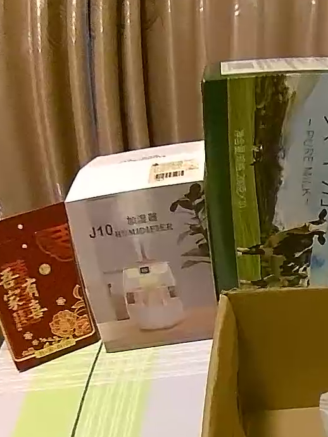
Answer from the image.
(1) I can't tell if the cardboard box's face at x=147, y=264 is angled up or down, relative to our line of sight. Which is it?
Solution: Down.
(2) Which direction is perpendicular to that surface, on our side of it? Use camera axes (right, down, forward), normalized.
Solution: [-0.08, 0.41, -0.91]
